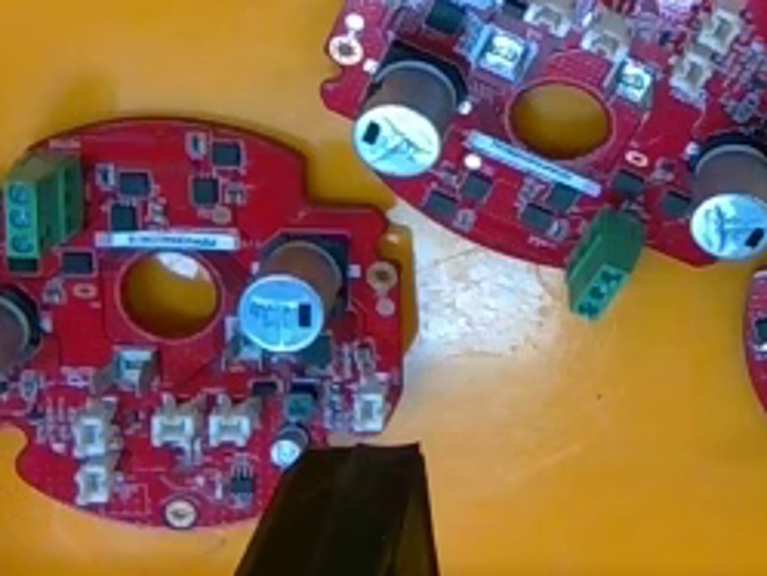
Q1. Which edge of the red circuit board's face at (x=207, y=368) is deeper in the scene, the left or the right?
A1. The left edge.

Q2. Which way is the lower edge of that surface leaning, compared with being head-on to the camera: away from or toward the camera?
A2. Away from the camera.

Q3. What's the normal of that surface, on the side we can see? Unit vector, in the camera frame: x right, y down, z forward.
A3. (-0.19, 0.46, -0.87)

